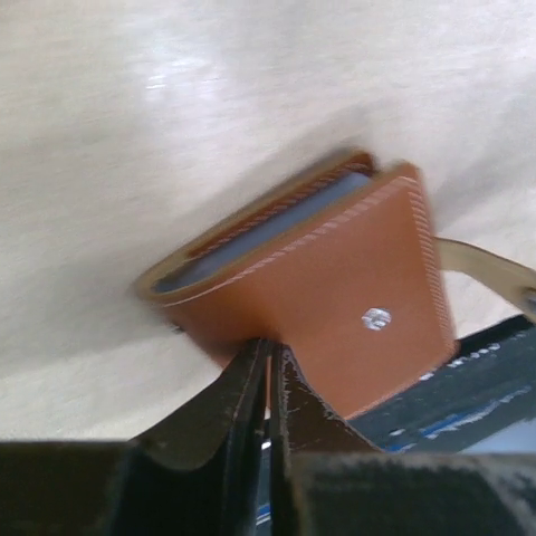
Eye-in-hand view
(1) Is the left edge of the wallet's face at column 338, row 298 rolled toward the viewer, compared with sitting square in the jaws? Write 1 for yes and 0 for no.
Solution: 1
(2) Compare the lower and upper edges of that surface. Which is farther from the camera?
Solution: The lower edge
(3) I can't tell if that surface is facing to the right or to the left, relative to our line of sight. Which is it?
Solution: To the right
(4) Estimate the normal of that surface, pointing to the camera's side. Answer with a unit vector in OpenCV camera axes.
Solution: x=0.31, y=0.60, z=-0.74
